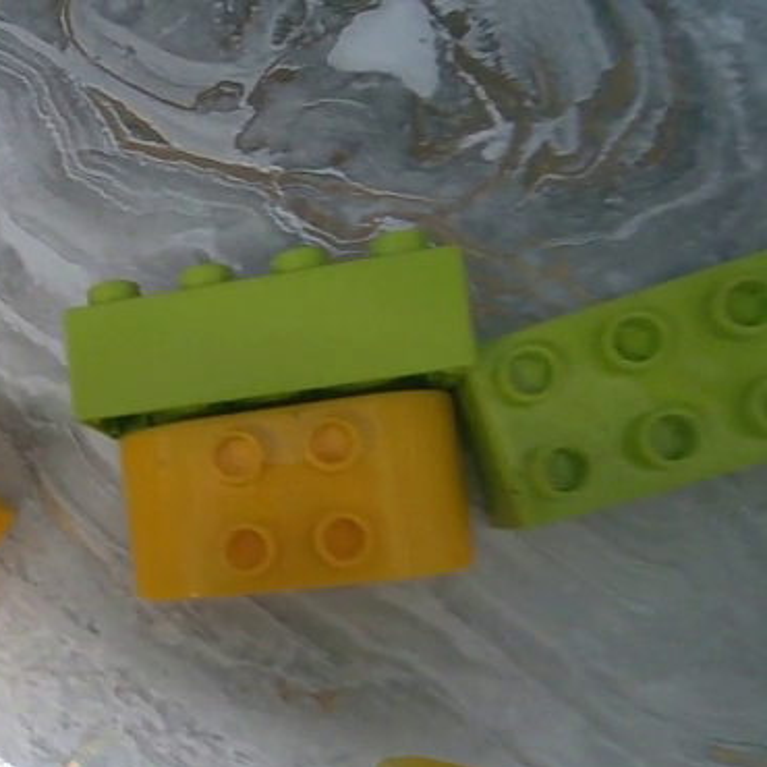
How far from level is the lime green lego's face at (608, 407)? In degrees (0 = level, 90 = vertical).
1°
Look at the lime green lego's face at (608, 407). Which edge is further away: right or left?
Right
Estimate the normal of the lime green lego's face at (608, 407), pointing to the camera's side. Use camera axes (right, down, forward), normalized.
(0.12, -0.16, -0.98)
